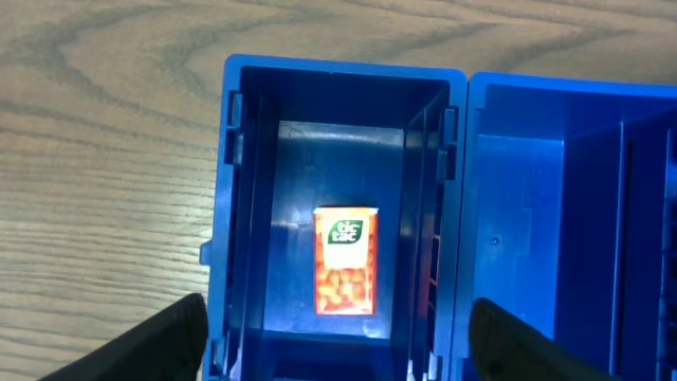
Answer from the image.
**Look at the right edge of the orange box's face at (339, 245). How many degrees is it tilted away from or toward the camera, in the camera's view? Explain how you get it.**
Normal (right, down, forward): (0.02, -0.26, -0.97)
Result: 1 degree away from the camera

